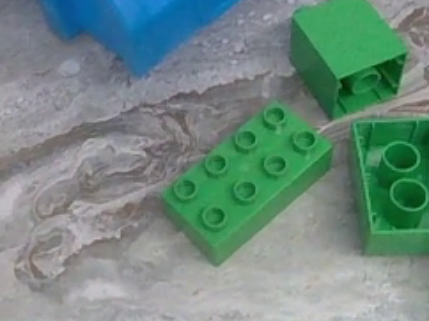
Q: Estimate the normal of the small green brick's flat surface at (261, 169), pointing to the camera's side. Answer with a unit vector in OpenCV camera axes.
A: x=-0.06, y=-0.50, z=-0.87
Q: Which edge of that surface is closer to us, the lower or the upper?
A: The lower edge
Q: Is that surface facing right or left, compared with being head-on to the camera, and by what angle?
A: 0 degrees
